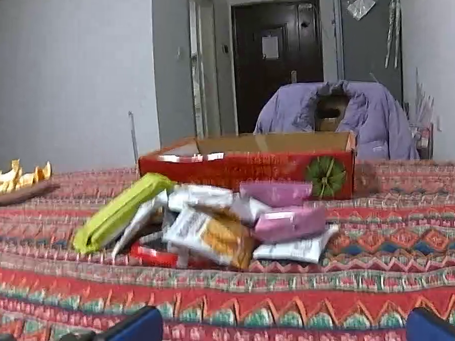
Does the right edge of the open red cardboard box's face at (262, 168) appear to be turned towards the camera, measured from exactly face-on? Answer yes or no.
Yes.
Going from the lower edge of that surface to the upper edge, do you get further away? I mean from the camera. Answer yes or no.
No.
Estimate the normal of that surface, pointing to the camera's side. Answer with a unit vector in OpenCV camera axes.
[-0.30, 0.25, -0.92]
